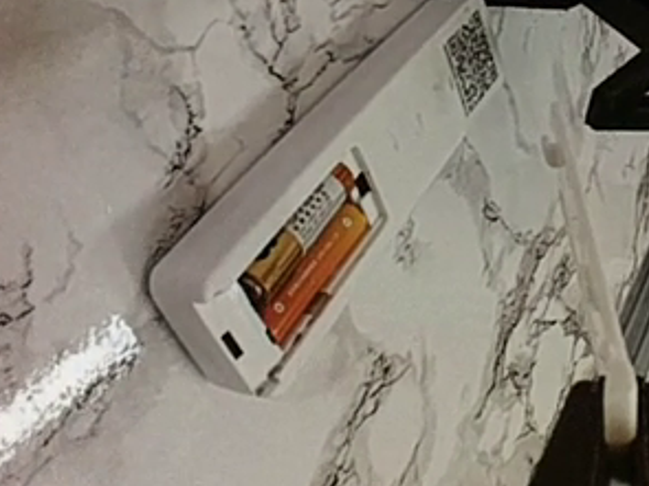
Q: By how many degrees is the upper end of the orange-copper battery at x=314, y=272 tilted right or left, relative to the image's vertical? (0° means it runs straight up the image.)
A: 38° right.
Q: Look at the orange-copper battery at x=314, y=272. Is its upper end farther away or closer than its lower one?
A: Farther away.
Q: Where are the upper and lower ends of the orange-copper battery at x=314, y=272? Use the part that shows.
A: x=362, y=210 and x=266, y=335
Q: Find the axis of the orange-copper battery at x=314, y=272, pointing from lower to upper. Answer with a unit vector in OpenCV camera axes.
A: [0.52, -0.64, 0.57]
